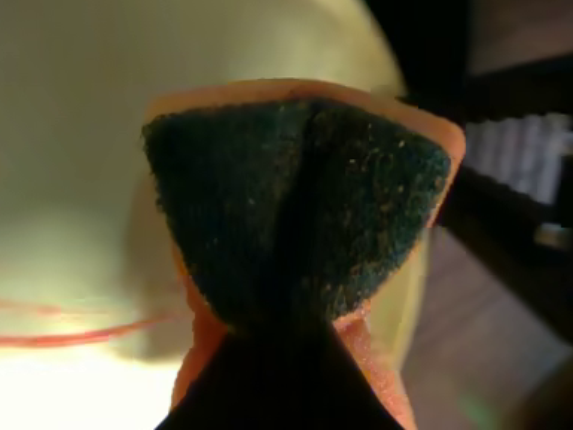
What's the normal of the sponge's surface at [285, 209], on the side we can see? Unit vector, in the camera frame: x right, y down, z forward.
[0.03, 0.12, -0.99]

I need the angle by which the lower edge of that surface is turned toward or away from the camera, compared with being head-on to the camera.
away by 6 deg

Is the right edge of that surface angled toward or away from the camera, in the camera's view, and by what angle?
away by 2 deg

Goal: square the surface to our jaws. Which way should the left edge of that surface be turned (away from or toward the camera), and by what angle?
turn it away from the camera by 1 deg

